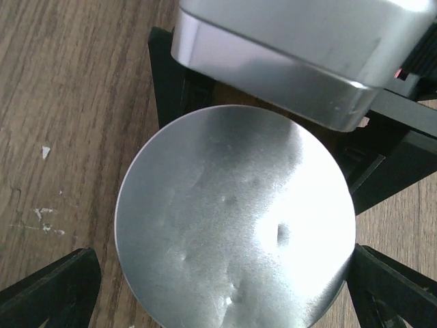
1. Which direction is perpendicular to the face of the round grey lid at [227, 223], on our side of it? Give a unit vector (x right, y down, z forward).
(0.01, -0.29, -0.96)
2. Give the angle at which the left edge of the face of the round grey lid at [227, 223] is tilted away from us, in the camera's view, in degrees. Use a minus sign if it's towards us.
-3
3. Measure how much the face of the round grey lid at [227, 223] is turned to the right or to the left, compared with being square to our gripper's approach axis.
2° right
